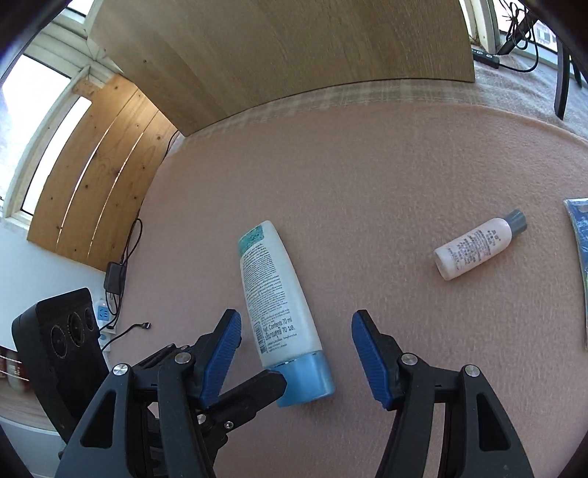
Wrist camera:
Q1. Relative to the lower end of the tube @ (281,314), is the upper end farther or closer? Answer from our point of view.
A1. Farther

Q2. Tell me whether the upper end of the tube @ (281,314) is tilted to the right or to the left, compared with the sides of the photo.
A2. To the left

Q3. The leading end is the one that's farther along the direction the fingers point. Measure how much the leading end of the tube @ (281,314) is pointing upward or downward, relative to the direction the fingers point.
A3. 41 degrees upward

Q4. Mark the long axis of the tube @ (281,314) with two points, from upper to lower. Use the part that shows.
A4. (251,225) and (314,401)

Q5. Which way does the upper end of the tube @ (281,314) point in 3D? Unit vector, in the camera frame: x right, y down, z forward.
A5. [-0.33, -0.74, 0.58]

